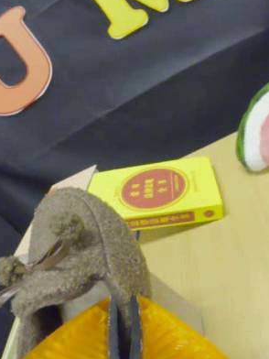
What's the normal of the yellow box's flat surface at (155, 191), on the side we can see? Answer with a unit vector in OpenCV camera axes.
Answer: x=-0.22, y=-0.77, z=-0.60
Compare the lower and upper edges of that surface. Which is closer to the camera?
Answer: lower
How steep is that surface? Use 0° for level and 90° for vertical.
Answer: 20 deg
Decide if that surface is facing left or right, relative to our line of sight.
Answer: left
